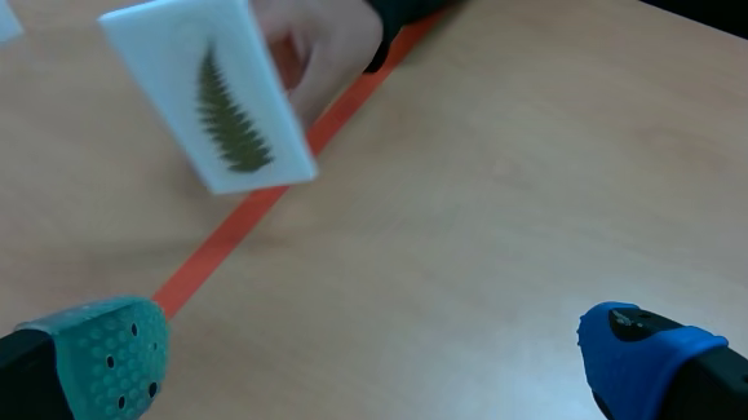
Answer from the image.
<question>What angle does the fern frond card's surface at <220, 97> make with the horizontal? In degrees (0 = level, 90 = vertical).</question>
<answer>82°.</answer>
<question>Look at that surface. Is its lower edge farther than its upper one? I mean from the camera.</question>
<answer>Yes.</answer>
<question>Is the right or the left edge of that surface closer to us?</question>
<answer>Right.</answer>
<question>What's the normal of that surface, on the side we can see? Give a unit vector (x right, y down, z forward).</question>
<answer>x=-0.08, y=0.69, z=-0.72</answer>
